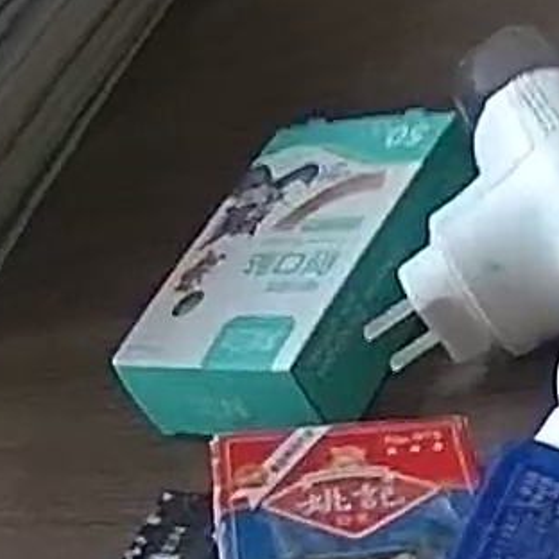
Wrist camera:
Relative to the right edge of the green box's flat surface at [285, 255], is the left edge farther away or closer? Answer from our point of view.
farther away
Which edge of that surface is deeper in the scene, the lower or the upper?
upper
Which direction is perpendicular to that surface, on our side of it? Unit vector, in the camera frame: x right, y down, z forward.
[-0.50, -0.72, -0.49]
